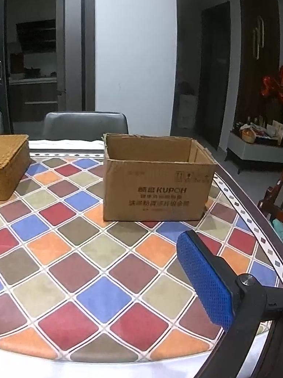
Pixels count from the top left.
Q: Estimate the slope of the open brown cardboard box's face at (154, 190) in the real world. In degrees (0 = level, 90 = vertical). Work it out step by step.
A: Normal (right, down, forward): [0.14, 0.56, -0.82]
Up: [0.12, -0.85, -0.52]
Result: 88 degrees
